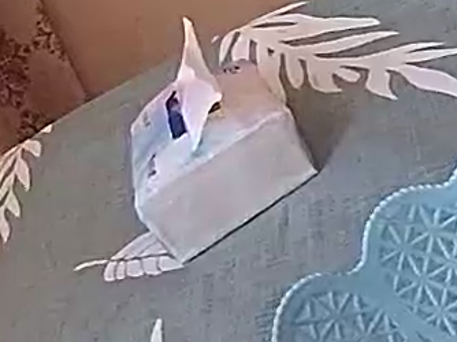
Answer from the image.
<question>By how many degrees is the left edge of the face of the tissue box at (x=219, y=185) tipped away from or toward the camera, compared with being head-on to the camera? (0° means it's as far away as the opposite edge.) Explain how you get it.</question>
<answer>Normal (right, down, forward): (0.08, 0.29, -0.95)
Result: toward the camera by 4°</answer>
